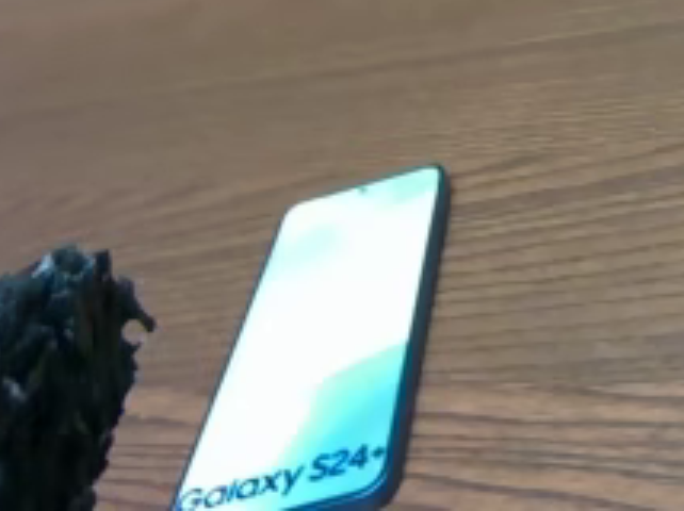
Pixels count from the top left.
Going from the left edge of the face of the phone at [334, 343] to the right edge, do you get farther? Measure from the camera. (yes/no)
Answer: no
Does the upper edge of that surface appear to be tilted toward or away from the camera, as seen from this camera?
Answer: away
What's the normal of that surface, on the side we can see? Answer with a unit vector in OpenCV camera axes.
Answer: (-0.44, -0.71, -0.55)
